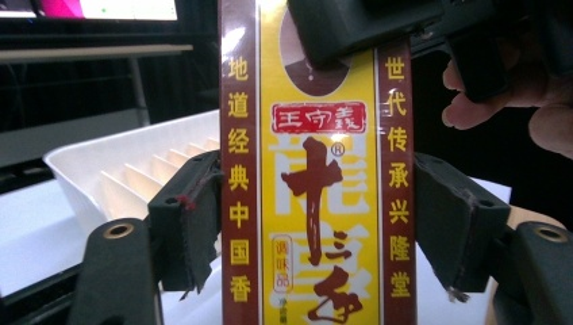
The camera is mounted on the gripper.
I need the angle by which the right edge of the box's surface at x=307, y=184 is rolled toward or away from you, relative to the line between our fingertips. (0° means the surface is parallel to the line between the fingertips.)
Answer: Toward me by 2°.
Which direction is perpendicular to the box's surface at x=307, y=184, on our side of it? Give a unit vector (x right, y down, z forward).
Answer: x=-0.03, y=-0.02, z=-1.00
